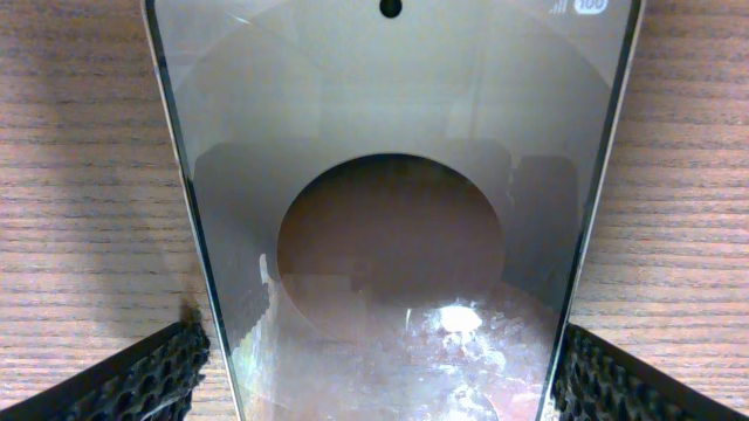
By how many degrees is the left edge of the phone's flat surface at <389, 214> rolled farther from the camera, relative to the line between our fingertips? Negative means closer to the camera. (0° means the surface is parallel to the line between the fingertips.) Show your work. Normal (right, down, forward): x=0.00, y=0.38, z=-0.92
Line between the fingertips: x=1.00, y=0.01, z=-0.01
Result: -1
